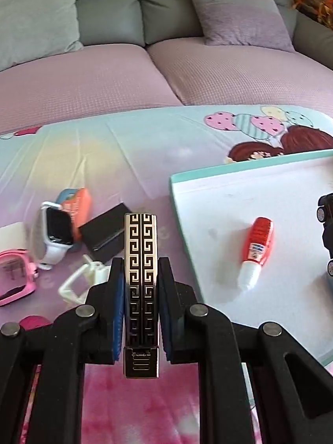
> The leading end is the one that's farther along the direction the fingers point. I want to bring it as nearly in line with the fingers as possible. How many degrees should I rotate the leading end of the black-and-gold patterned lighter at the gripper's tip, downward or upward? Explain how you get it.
Ends: upper (139, 213); lower (141, 378)
Axis, lower to upper (right, down, forward): [-0.05, -0.96, 0.26]
Fingers: [-0.12, -0.34, 0.93]
Result: Turn it down by 55°.
